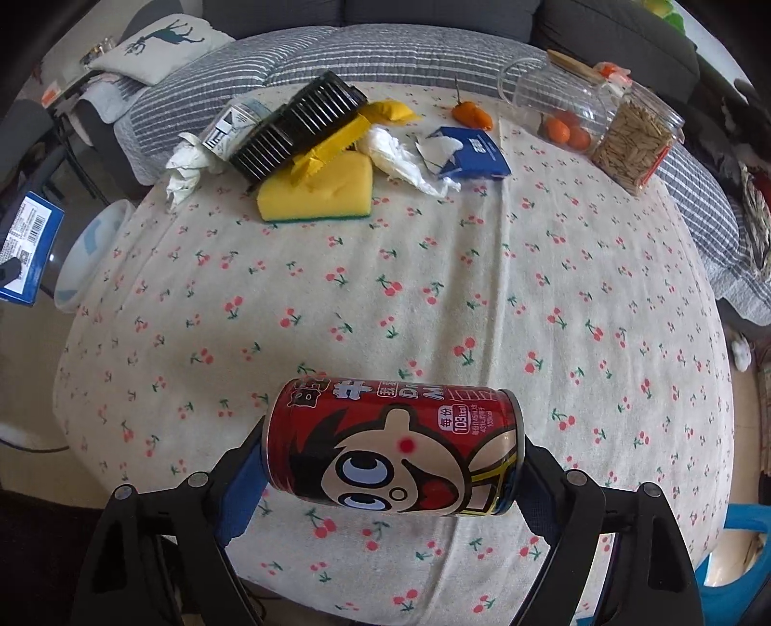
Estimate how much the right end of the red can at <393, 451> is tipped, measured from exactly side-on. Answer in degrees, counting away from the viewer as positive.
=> -1
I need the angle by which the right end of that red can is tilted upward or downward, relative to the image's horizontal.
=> down by 5°
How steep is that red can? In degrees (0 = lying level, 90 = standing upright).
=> 2°
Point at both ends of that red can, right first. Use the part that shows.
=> <524, 455> and <262, 432>
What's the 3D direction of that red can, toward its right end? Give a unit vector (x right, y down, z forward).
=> (0.99, 0.07, -0.08)
